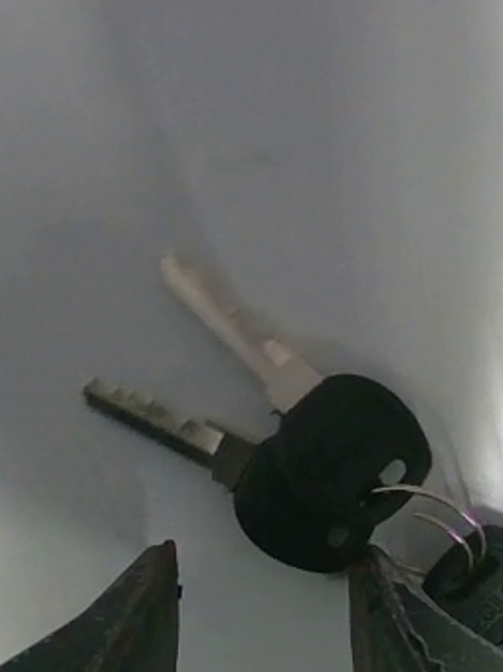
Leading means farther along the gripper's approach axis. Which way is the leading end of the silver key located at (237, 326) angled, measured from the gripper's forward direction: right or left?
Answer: left
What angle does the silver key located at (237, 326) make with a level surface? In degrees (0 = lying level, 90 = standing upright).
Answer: 1°
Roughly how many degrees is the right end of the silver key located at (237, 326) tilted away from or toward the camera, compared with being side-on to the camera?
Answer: 0°
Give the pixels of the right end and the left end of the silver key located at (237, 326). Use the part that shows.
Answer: (307, 394) and (164, 256)
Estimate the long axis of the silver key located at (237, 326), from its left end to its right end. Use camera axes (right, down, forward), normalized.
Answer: [0.72, 0.69, 0.02]
